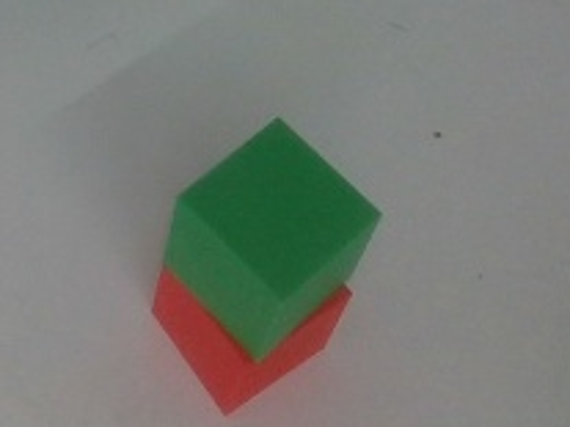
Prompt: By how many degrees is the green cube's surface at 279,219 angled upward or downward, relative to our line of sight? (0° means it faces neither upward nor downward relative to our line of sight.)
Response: up by 28°

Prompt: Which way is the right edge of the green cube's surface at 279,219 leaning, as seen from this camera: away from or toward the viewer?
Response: away

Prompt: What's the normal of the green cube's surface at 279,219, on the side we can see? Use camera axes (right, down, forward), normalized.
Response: x=0.15, y=-0.46, z=-0.87

